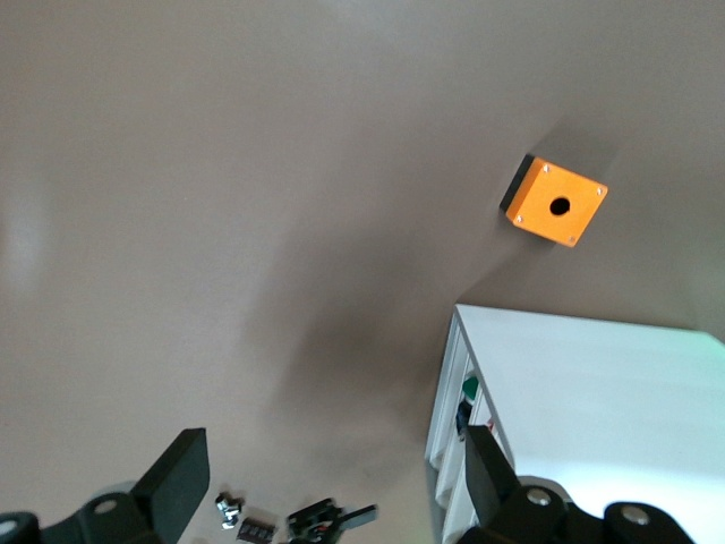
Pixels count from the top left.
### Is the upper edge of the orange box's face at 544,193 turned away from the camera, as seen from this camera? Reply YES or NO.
NO

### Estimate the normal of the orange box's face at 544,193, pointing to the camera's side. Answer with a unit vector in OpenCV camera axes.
[-0.04, 0.40, -0.91]

